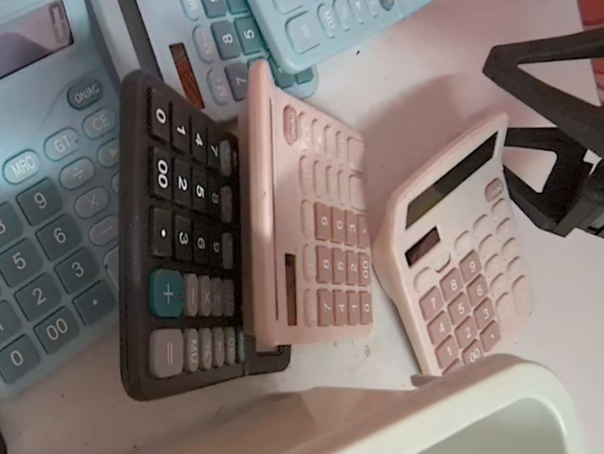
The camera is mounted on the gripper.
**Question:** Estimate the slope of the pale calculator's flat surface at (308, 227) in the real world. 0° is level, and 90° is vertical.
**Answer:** 22°.

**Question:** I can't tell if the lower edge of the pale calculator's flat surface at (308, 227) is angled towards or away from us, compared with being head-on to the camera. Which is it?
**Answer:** Towards.

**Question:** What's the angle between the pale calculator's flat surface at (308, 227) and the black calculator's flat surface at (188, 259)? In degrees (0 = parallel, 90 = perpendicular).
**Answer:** 6°.

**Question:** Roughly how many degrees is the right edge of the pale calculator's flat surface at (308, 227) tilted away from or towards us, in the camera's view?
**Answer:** 61° away.

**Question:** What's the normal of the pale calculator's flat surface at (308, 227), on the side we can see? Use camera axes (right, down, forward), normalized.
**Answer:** x=0.87, y=-0.09, z=-0.49

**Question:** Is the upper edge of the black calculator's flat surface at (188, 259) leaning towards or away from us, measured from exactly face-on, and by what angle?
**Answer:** 4° away.

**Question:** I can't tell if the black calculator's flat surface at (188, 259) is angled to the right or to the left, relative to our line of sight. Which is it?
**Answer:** Right.

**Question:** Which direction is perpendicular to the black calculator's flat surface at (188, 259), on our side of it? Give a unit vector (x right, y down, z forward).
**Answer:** x=0.92, y=-0.06, z=-0.40

